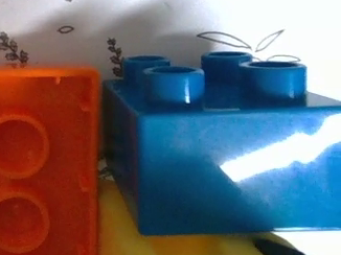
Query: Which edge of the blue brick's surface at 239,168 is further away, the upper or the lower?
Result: the lower edge
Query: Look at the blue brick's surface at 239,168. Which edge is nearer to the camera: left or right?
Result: the left edge
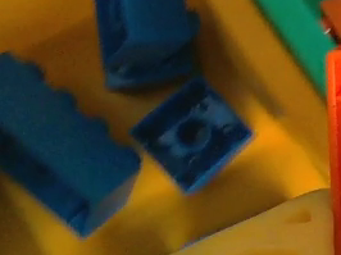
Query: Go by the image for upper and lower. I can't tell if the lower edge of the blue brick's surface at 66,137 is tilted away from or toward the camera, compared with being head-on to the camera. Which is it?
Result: toward the camera
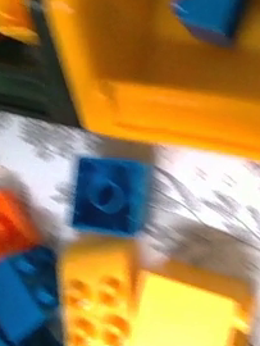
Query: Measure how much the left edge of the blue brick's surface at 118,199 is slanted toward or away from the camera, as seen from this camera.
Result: 25 degrees away from the camera
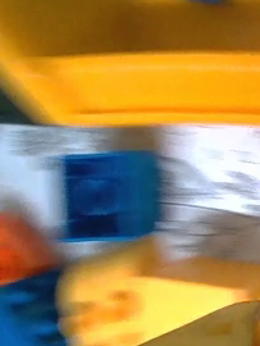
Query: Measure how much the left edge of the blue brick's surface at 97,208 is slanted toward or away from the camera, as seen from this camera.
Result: 43 degrees away from the camera
